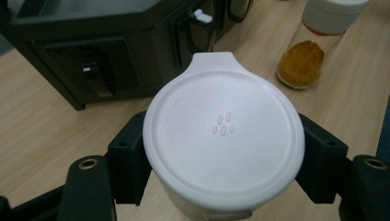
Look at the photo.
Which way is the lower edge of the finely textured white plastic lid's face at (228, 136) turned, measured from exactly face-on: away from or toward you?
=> toward
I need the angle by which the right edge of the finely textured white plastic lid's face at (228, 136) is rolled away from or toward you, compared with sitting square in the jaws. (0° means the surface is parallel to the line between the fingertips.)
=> toward by 1°
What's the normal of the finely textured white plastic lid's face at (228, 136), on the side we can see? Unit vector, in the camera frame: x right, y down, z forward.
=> [-0.02, -0.54, -0.84]
